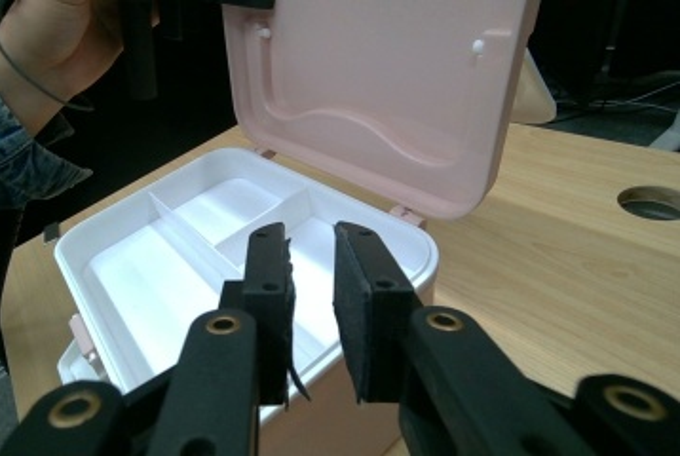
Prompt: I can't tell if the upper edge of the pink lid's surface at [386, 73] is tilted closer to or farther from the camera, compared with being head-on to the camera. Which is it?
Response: closer to the camera

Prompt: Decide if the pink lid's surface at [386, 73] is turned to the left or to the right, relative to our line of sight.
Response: to the left

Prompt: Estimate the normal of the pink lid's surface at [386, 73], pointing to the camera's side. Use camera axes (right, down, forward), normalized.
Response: [-0.70, 0.36, -0.61]

